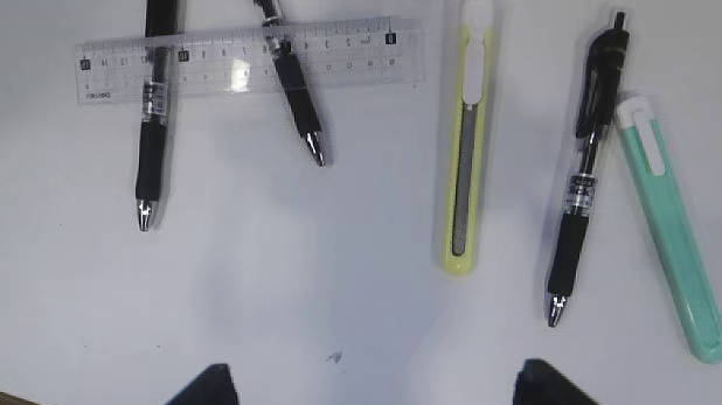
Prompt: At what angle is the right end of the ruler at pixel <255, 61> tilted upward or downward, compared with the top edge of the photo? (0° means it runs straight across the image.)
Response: Up by 5°

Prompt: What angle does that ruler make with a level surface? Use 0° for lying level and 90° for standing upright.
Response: 4°

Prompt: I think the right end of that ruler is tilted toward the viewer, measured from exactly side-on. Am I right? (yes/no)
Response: Yes

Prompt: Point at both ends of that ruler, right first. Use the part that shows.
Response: <422, 46> and <72, 76>

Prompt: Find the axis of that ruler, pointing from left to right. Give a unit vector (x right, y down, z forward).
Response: x=0.98, y=-0.04, z=-0.19

